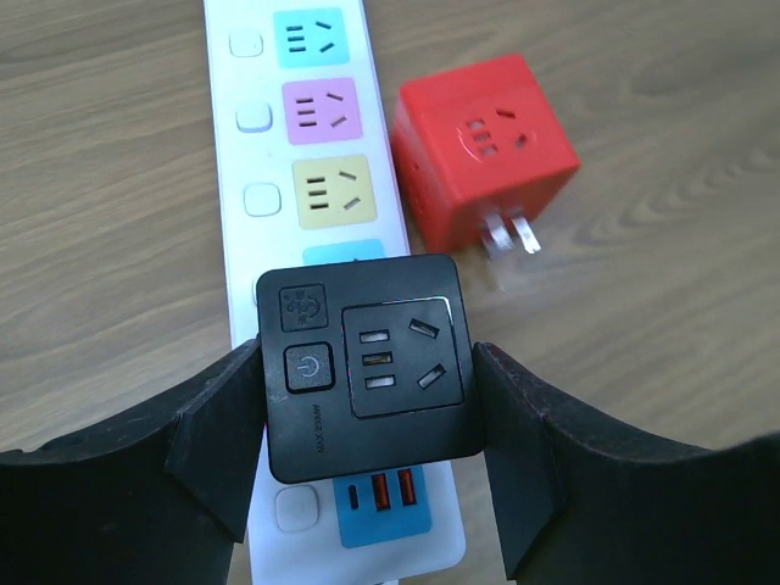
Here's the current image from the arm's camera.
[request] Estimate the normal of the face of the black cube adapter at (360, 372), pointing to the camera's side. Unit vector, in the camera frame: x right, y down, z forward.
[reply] x=0.09, y=-0.30, z=-0.95
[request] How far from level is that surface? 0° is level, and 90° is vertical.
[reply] 1°
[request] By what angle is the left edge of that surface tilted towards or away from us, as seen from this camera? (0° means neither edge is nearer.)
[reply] Towards us by 2°
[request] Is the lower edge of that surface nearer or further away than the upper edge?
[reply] Nearer
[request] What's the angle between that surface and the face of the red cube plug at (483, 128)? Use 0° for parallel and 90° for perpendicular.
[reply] 1°
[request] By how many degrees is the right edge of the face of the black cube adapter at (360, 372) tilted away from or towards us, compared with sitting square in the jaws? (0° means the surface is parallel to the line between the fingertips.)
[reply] Away from us by 6°
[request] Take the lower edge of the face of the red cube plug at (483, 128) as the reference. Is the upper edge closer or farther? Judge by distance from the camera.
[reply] Farther
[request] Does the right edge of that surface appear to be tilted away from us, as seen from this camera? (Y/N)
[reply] Y
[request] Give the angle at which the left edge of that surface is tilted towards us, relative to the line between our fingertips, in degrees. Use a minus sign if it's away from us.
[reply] 7
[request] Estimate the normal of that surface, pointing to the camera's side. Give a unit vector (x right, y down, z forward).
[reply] x=0.10, y=-0.28, z=-0.95
